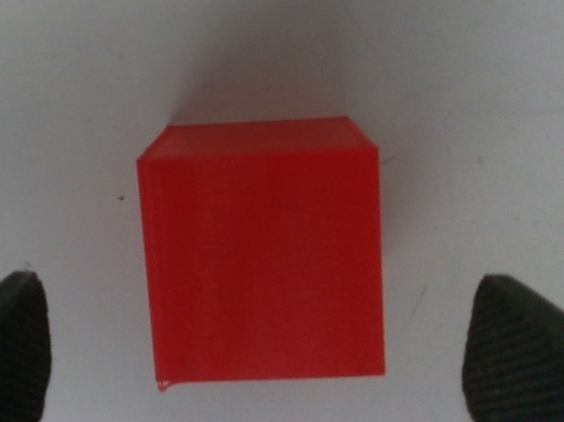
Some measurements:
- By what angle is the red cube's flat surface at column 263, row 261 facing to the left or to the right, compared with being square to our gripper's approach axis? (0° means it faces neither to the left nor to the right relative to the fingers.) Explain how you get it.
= Normal (right, down, forward): x=0.09, y=0.28, z=-0.95
Fingers: x=-0.08, y=-0.43, z=0.90
Result: 0°
